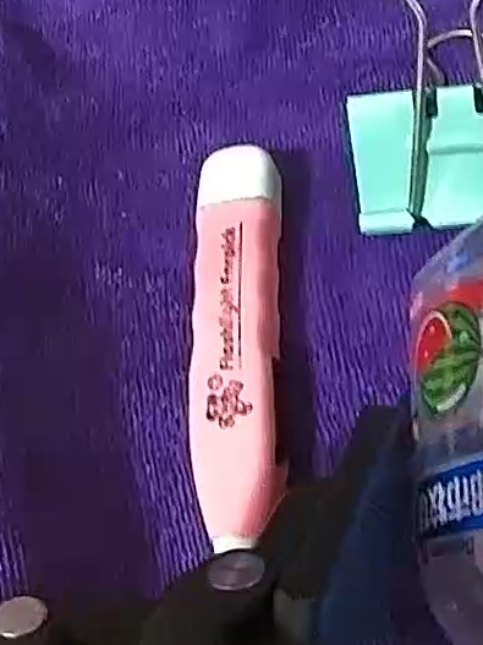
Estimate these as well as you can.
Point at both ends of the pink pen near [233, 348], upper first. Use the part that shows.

[243, 145] and [239, 551]

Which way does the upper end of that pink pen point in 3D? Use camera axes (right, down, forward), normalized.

x=0.02, y=-0.92, z=0.39

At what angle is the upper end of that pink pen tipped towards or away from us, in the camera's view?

23° away

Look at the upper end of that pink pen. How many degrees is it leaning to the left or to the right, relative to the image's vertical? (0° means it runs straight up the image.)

1° right

